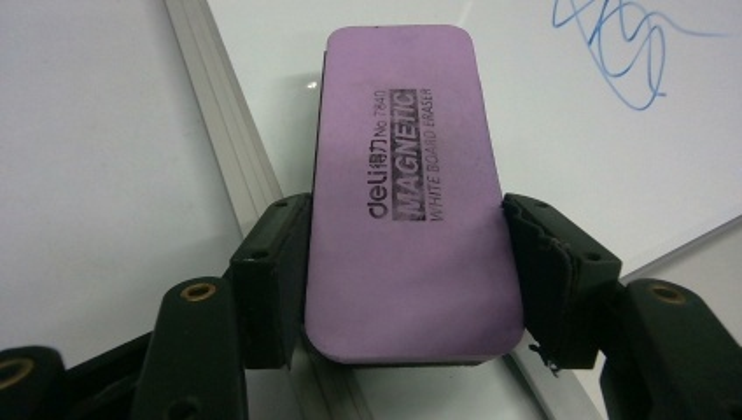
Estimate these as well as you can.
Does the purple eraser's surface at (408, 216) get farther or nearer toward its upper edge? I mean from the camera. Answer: farther
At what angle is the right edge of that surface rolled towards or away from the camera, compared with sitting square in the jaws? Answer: away from the camera by 1°
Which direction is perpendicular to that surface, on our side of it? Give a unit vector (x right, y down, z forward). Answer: [0.01, -0.40, -0.91]
